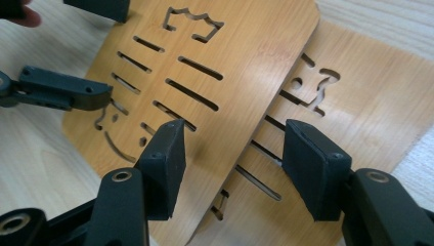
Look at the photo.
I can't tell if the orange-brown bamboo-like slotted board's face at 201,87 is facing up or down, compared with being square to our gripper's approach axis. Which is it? up
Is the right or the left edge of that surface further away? the left edge
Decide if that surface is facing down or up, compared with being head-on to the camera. up
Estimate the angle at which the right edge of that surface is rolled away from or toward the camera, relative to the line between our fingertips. 23° toward the camera
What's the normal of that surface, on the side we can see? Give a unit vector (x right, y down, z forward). (-0.38, -0.16, -0.91)
